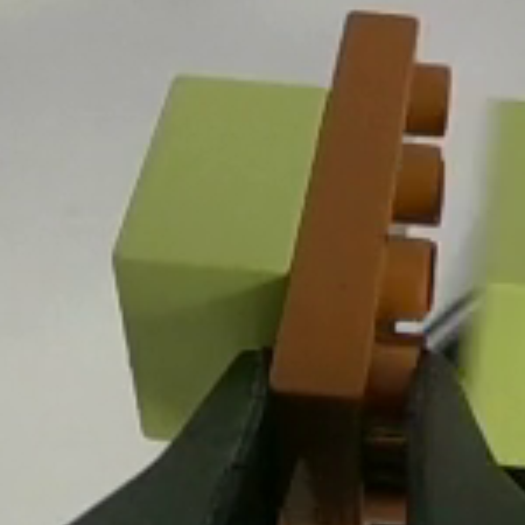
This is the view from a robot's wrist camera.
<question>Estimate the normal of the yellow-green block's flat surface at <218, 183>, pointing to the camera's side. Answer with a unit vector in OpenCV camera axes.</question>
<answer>x=-0.08, y=-0.67, z=-0.73</answer>
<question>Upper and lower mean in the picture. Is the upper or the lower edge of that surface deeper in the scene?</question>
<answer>upper</answer>
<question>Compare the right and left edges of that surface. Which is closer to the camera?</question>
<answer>right</answer>
